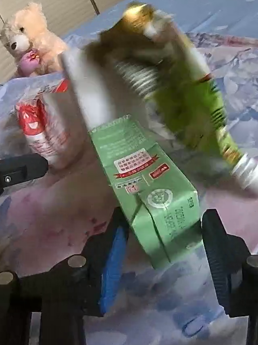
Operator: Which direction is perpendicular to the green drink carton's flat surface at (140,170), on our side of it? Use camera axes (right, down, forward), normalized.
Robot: [-0.28, -0.68, -0.68]
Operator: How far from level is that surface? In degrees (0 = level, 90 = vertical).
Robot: 8 degrees
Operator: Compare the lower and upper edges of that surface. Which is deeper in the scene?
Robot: Upper
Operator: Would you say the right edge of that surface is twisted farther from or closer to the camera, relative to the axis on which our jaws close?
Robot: Closer
